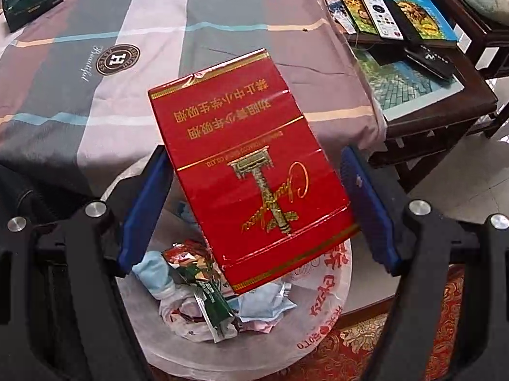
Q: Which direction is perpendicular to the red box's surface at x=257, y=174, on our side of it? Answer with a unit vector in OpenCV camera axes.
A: (0.08, -0.11, -0.99)
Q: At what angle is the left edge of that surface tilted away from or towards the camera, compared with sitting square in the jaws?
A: 5 deg towards.
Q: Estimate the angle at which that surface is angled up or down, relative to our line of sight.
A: 10 deg up.
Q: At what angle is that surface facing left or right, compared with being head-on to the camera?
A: 5 deg right.
